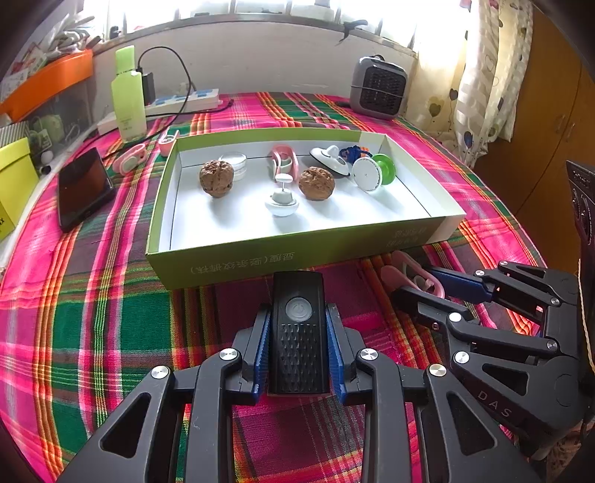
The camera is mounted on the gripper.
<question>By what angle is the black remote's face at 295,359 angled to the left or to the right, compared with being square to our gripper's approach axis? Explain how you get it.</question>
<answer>Normal (right, down, forward): (0.04, -0.49, -0.87)
Fingers: (-0.01, -0.22, 0.98)
Result: 2 degrees to the right</answer>
